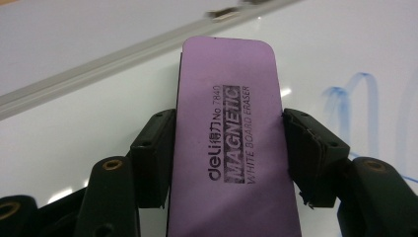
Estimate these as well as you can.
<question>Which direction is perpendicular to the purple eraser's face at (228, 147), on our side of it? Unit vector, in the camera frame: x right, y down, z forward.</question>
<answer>x=0.07, y=-0.41, z=-0.91</answer>
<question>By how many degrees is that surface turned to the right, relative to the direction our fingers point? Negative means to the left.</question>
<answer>6</answer>
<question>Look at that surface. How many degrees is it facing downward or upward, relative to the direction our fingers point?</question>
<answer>up by 42°</answer>
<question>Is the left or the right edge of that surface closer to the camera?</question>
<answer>left</answer>
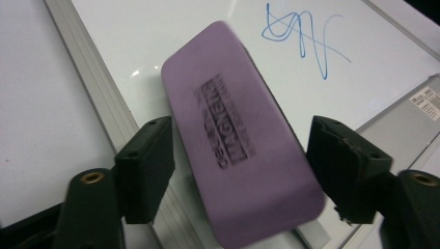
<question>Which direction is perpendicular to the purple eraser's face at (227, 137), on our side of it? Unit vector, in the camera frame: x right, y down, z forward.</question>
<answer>x=-0.46, y=-0.26, z=-0.85</answer>
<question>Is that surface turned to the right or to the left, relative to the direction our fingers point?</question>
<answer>left</answer>
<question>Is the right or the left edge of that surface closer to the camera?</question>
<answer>right</answer>
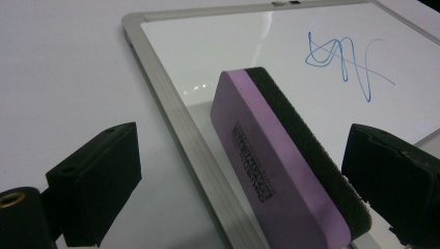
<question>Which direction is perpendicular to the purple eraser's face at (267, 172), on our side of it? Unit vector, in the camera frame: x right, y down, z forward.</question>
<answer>x=-0.89, y=0.15, z=-0.44</answer>
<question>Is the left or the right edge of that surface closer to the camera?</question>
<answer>right</answer>
